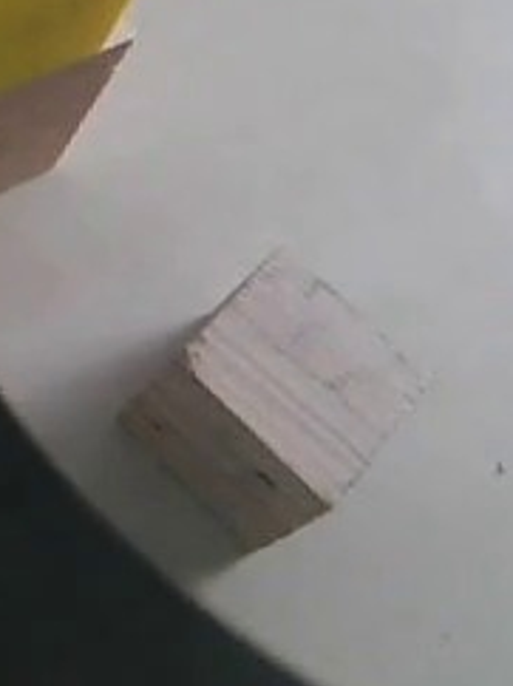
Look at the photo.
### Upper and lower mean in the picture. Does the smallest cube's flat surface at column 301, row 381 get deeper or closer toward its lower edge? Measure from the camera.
closer

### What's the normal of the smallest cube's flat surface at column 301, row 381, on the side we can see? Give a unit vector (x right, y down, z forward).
x=0.37, y=-0.36, z=-0.86

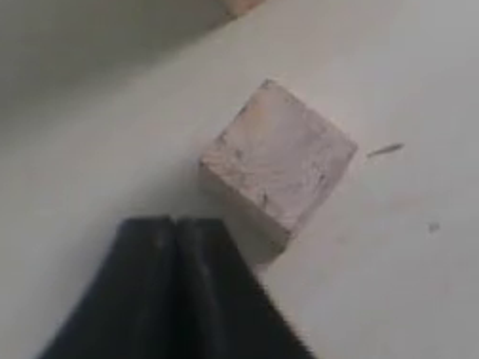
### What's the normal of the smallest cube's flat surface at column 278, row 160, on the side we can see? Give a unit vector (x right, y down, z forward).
x=0.03, y=-0.24, z=-0.97

